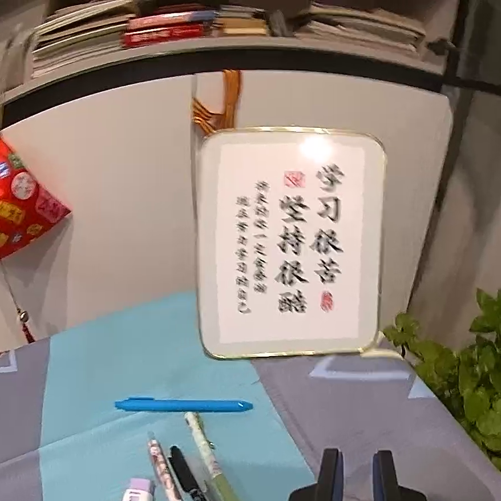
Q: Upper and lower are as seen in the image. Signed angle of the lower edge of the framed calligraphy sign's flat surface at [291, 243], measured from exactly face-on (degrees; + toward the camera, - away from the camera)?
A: 1
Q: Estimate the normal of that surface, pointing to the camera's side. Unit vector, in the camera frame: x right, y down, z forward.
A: (-0.06, 0.00, -1.00)
